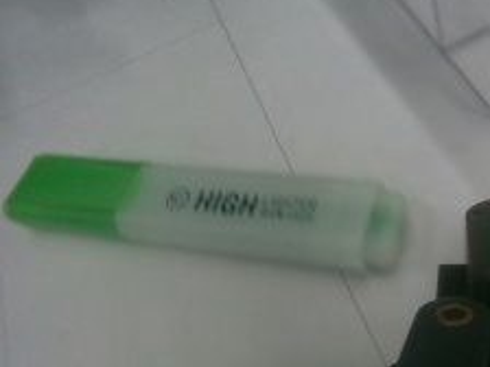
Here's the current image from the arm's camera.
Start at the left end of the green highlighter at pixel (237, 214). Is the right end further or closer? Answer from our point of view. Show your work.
Ends: right (405, 231); left (7, 190)
Axis, left to right (right, down, forward): (0.83, 0.07, -0.55)
Result: closer
